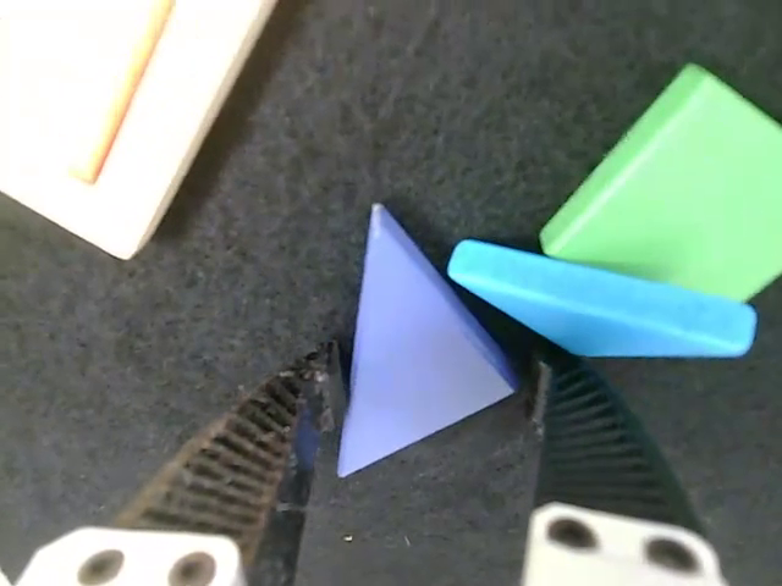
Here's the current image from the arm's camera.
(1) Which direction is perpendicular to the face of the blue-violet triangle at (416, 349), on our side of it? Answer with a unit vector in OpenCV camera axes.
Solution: (-0.06, 0.51, -0.86)
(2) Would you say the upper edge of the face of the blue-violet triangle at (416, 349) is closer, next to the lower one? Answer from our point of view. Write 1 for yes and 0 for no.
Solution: 1
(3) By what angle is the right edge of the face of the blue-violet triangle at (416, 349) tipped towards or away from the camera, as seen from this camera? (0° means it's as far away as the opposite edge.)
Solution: Towards by 1 deg.
